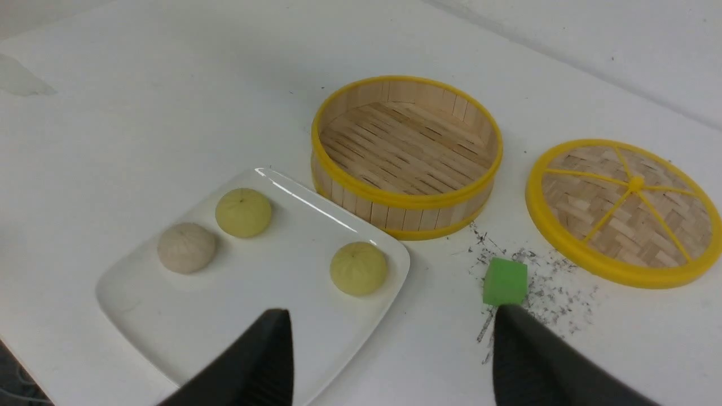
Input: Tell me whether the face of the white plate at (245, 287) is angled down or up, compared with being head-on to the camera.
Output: up
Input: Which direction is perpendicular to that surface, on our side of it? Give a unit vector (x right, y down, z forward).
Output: x=0.05, y=-0.67, z=-0.74
